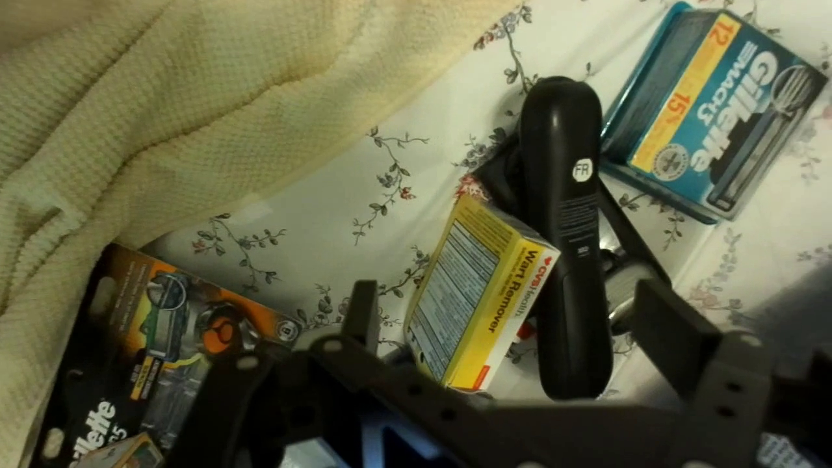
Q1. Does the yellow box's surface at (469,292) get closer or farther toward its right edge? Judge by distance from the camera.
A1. closer

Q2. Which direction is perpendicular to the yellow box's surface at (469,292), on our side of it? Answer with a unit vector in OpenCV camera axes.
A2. x=-0.87, y=-0.27, z=-0.42

